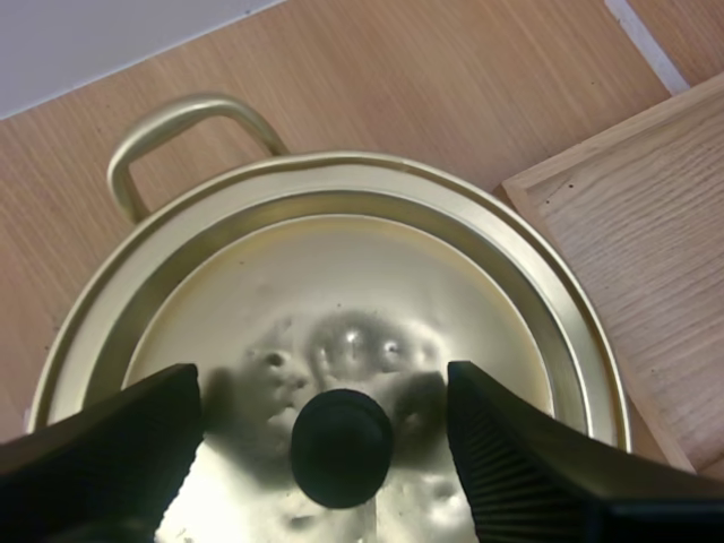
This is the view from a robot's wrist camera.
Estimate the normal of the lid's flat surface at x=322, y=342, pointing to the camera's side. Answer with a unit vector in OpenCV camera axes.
x=0.04, y=-0.24, z=-0.97
